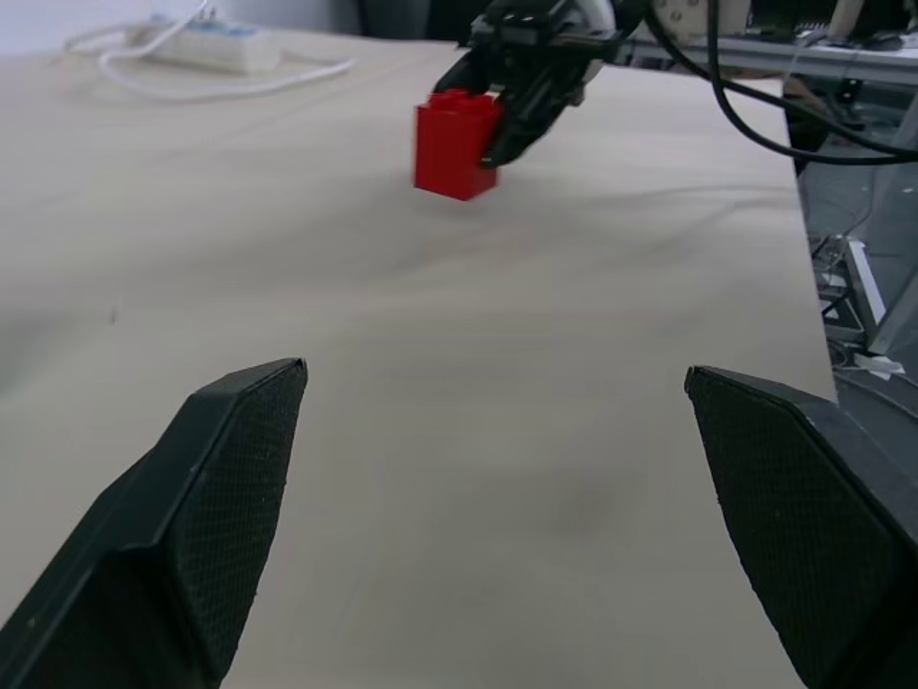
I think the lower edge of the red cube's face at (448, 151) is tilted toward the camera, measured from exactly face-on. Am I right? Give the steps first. Normal (right, down, forward): (-0.42, 0.48, -0.77)
Result: no
